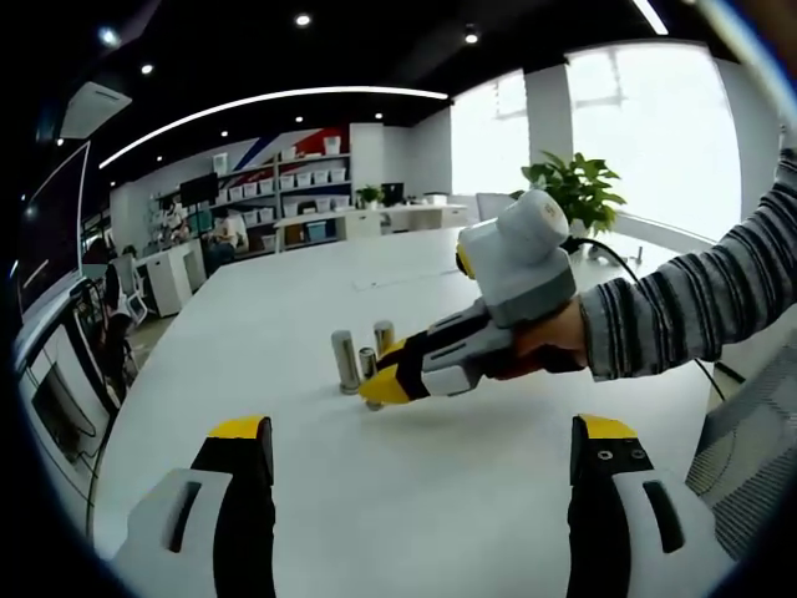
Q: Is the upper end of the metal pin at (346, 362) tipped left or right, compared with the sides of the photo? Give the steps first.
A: Ends: upper (340, 330); lower (352, 394)
Result: left
